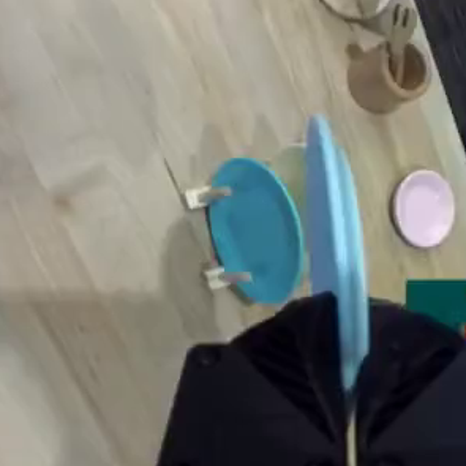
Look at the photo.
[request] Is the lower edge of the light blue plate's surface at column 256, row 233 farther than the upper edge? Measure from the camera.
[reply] yep
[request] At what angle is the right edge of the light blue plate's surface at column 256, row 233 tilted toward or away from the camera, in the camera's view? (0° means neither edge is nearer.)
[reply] 54 degrees toward
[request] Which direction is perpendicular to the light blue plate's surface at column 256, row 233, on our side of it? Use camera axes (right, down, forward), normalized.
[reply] x=-0.81, y=0.23, z=-0.54
